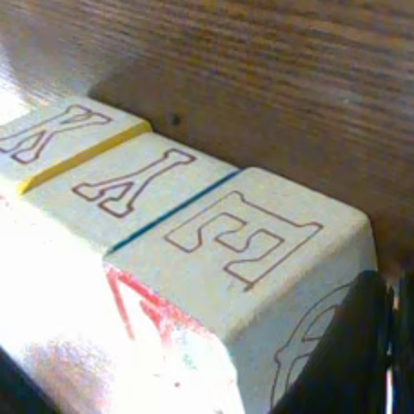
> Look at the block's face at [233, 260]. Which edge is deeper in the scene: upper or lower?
upper
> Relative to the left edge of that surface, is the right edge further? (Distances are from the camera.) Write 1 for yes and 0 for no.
0
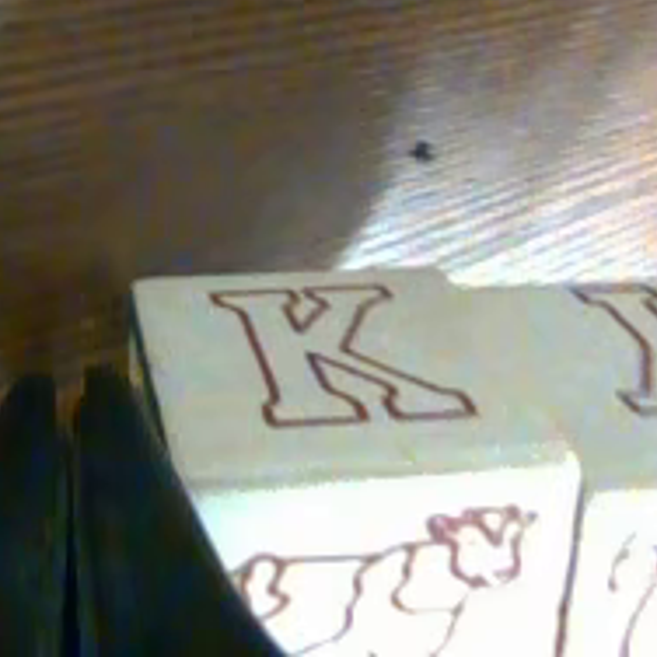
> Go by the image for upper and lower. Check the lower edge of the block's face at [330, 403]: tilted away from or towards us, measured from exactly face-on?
towards
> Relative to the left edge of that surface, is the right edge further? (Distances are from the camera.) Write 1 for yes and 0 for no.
1
